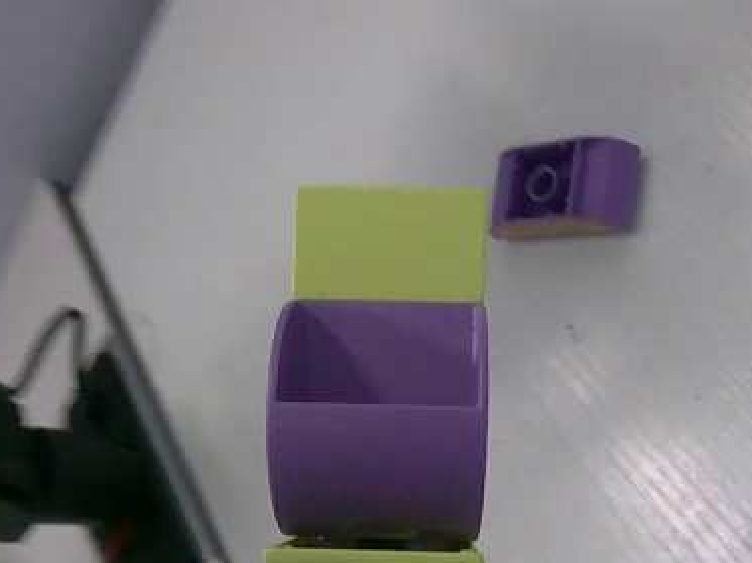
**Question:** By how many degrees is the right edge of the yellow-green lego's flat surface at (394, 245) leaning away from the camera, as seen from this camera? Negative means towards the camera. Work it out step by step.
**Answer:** Normal (right, down, forward): [-0.05, -0.24, -0.97]
Result: -2

